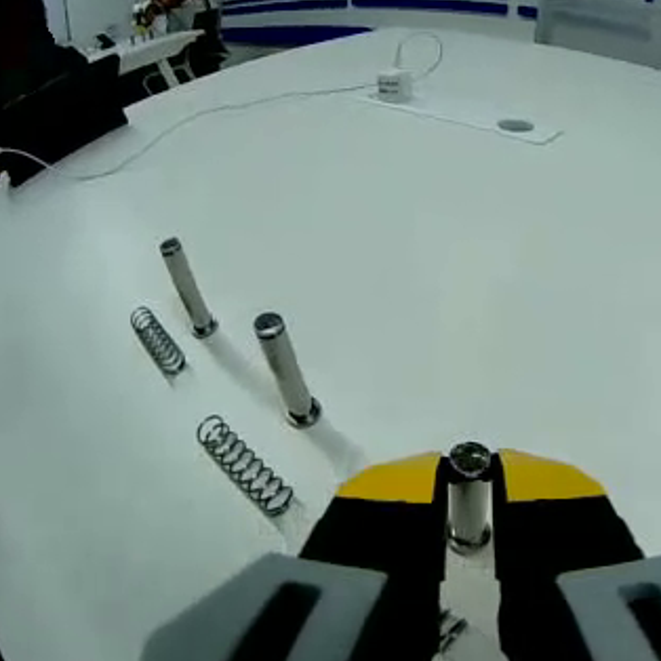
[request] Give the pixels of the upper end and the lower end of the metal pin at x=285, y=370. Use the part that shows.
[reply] x=264, y=313 and x=309, y=426
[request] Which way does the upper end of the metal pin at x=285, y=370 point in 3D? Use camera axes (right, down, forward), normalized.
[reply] [-0.16, -0.69, -0.70]
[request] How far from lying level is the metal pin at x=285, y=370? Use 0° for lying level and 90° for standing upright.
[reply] 89 degrees
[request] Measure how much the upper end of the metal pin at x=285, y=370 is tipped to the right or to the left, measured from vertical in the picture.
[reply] Left by 21 degrees
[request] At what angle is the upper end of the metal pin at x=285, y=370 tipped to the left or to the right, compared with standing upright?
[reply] 0 degrees
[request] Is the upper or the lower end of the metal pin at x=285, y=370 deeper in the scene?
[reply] Lower
